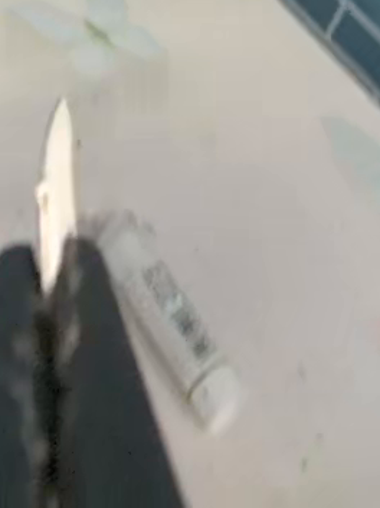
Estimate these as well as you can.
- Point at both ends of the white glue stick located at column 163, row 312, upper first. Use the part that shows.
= column 102, row 214 and column 230, row 420
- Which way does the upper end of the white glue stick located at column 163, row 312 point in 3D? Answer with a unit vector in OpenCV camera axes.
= (-0.59, -0.74, 0.33)
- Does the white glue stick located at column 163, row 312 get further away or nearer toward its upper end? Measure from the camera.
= further away
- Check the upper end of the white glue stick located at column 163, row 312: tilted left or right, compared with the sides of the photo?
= left
